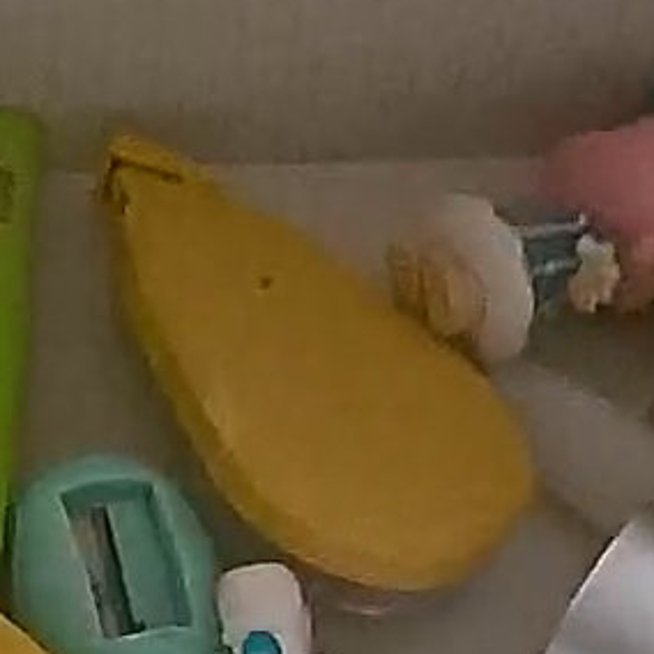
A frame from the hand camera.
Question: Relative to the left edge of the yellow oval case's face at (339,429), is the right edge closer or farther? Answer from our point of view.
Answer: farther

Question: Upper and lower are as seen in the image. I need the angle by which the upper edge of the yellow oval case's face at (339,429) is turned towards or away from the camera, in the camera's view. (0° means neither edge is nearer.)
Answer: 39° away

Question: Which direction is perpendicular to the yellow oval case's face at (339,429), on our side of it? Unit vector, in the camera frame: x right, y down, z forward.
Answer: (0.33, -0.64, -0.69)

